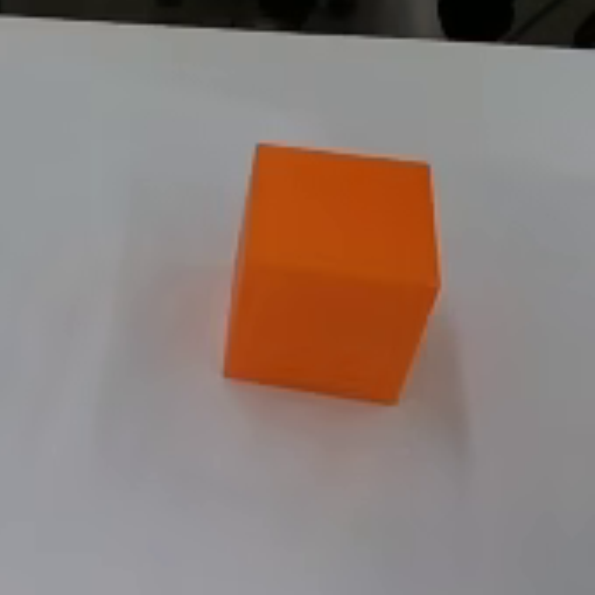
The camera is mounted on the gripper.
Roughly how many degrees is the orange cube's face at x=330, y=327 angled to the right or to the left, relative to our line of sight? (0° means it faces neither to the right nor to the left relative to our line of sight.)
0°

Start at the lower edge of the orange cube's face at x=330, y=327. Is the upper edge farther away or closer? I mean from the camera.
closer

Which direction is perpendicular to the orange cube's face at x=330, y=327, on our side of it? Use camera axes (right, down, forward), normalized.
[-0.02, 0.71, -0.71]

